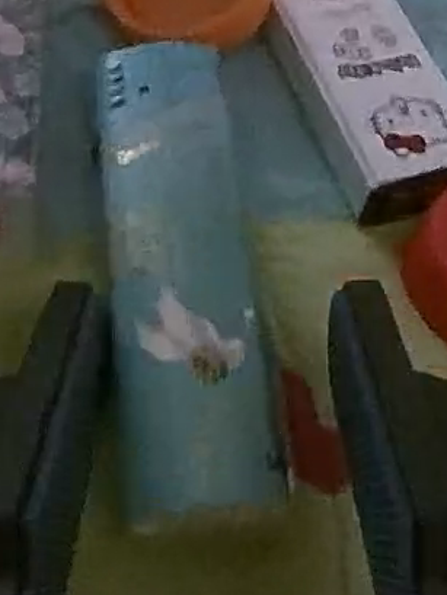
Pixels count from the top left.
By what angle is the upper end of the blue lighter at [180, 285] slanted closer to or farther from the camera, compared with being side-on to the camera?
Farther by 29°
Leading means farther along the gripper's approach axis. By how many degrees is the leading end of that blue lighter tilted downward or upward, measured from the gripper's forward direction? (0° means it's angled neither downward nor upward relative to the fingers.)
Up by 34°
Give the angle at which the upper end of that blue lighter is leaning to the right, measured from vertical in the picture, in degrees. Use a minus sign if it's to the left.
-5
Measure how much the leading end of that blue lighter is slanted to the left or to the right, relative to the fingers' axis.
Left by 7°
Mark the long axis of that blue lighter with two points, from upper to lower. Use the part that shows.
[159, 42] and [204, 527]
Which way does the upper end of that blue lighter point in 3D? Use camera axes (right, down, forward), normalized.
(-0.11, -0.89, 0.44)
